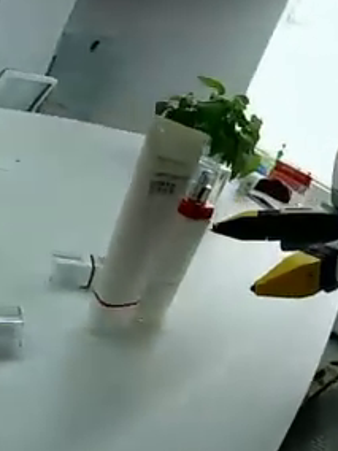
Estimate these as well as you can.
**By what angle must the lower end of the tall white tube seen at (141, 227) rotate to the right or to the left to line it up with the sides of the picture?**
Turn it to the right by 22 degrees

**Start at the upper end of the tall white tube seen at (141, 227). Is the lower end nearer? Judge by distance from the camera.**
No

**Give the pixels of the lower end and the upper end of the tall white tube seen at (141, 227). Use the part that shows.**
(101, 331) and (182, 125)

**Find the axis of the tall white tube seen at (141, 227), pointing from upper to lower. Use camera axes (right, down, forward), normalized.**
x=-0.37, y=0.88, z=0.30

